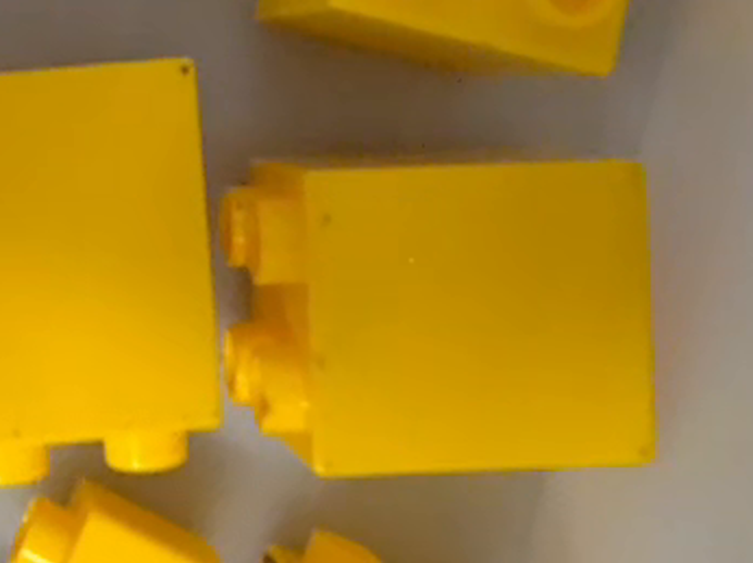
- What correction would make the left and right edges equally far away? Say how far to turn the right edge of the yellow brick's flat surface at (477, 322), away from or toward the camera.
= Turn it 19 degrees toward the camera.
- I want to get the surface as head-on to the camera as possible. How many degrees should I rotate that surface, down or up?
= Turn it 10 degrees up.
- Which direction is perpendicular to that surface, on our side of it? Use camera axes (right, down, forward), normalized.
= (0.27, 0.14, -0.95)
